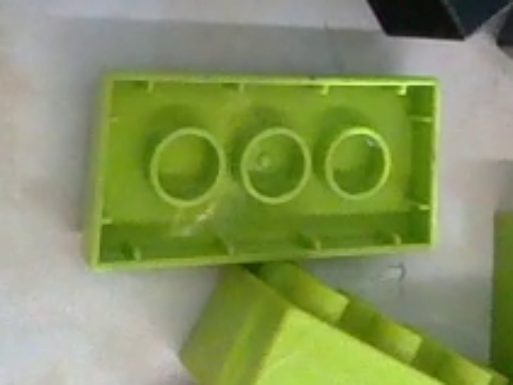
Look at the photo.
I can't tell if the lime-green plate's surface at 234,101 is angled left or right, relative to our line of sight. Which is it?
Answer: right
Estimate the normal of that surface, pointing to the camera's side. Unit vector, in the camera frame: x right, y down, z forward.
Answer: [0.34, 0.18, -0.92]
